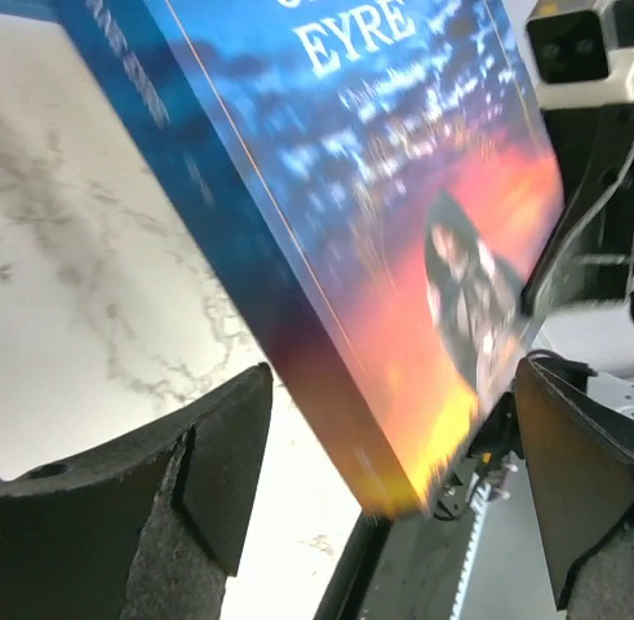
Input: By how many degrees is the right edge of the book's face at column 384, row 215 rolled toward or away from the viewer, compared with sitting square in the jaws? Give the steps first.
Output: Normal (right, down, forward): (0.66, -0.02, -0.75)
Line between the fingertips: (0.99, -0.01, -0.16)
Result: 51° away from the viewer
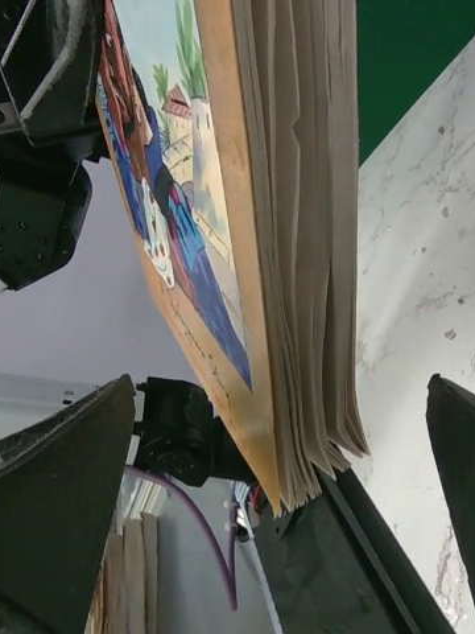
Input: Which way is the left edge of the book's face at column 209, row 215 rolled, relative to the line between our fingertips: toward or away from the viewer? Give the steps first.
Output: Normal (right, down, forward): (-0.91, 0.32, -0.27)
Line between the fingertips: (1.00, -0.01, -0.09)
Result: Away from the viewer
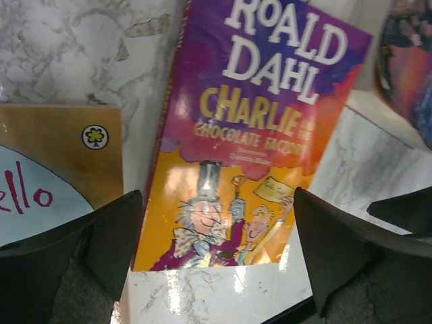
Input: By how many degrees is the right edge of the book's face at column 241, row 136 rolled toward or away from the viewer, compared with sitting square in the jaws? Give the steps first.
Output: Normal (right, down, forward): (0.37, 0.33, -0.87)
Line between the fingertips: (1.00, -0.01, -0.02)
Result: 23° away from the viewer
